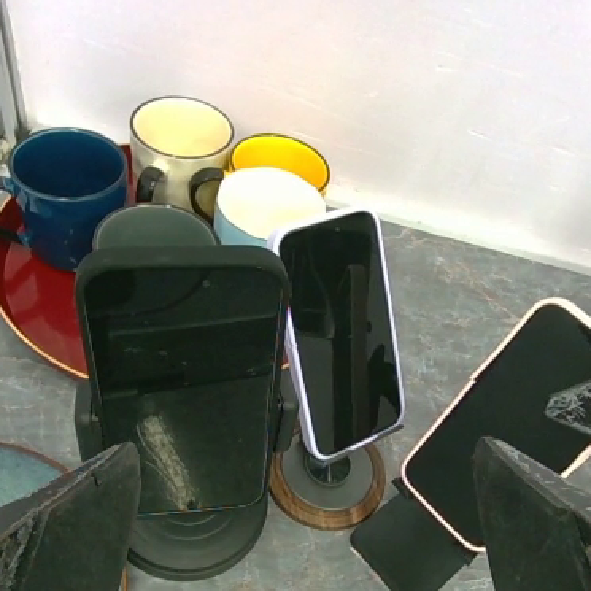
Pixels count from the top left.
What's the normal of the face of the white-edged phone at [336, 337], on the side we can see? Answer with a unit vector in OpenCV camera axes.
[0.50, 0.14, -0.86]
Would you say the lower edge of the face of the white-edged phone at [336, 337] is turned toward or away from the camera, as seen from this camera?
Away
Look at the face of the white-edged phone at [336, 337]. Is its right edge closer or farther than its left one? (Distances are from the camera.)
Farther
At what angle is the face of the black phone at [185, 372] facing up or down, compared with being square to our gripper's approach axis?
Up by 5 degrees
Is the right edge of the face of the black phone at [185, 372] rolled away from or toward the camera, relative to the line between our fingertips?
Away
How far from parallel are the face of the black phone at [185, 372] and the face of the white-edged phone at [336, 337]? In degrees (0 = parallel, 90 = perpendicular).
32 degrees
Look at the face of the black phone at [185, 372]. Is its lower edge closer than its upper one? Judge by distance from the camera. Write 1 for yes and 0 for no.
0
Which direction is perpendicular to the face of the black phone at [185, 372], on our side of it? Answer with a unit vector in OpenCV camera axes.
[0.20, 0.59, -0.78]
